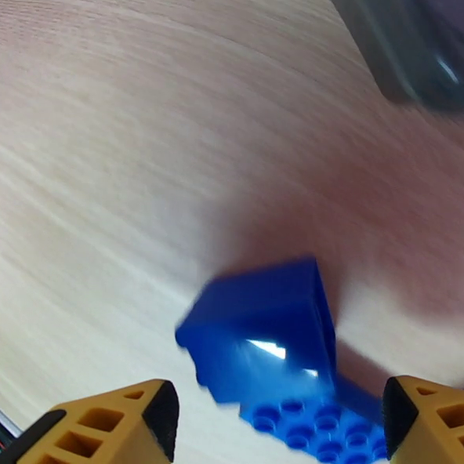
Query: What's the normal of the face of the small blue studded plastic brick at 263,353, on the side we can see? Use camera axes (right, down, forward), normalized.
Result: x=-0.25, y=0.26, z=-0.93
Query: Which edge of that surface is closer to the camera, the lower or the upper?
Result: the upper edge
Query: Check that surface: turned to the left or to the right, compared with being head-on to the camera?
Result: to the left
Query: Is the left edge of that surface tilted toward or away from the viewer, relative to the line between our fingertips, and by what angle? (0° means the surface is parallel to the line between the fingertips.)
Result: 7° away from the viewer
